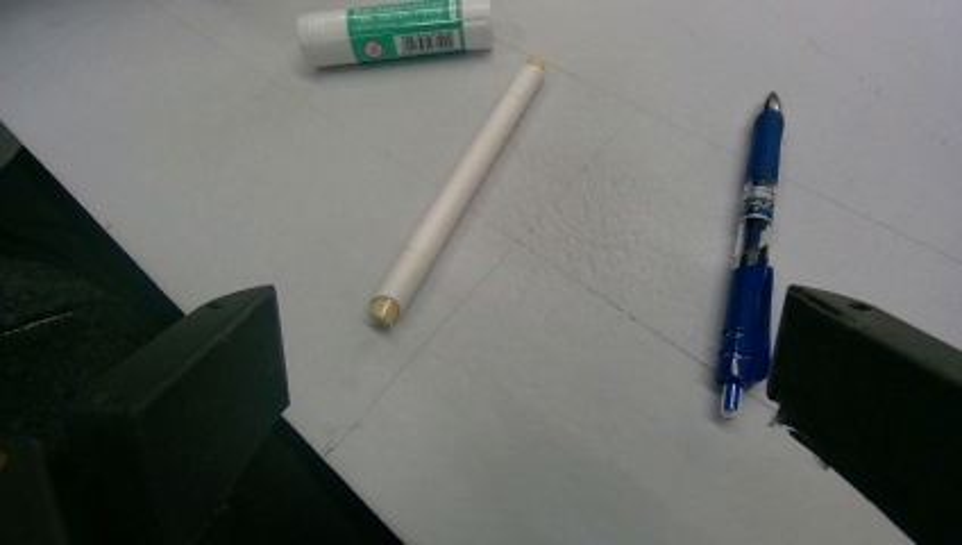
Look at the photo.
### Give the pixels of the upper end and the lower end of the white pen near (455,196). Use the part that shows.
(540,61) and (375,324)

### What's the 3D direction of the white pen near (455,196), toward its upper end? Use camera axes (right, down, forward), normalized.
(0.45, -0.81, 0.39)

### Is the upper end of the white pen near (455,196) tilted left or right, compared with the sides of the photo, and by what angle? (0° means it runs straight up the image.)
32° right.

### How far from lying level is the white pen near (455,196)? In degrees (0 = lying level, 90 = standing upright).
1°.

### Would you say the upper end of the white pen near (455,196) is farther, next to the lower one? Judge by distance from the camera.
Yes.

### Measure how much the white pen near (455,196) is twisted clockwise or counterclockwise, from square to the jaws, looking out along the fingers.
34° clockwise.

